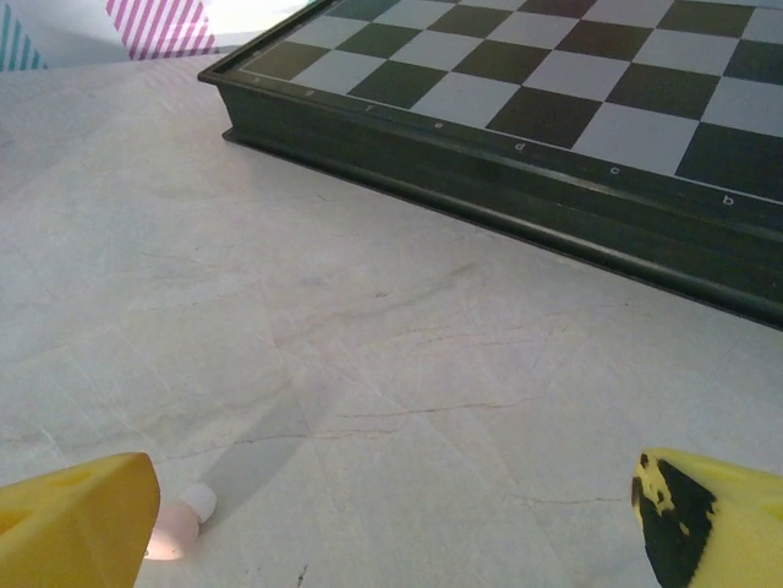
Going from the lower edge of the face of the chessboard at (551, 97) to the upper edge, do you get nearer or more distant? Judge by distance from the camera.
more distant
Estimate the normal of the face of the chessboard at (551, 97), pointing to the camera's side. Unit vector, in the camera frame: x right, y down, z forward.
[-0.11, -0.63, -0.77]
